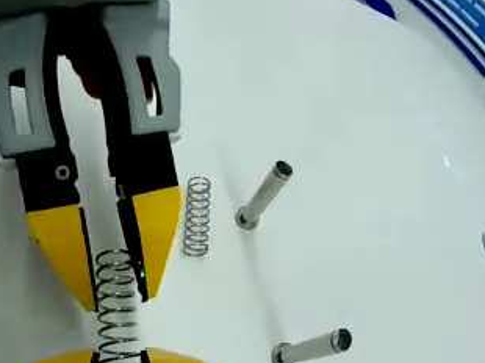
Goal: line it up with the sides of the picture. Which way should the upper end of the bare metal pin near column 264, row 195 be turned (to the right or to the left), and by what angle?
Turn it to the left by 37°

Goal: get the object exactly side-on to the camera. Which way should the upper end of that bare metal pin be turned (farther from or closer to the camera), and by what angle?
Turn it farther from the camera by 49°

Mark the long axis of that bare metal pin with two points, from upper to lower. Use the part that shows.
column 287, row 163 and column 240, row 226

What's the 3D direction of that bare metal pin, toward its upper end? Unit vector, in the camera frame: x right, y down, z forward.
x=0.36, y=-0.56, z=-0.75

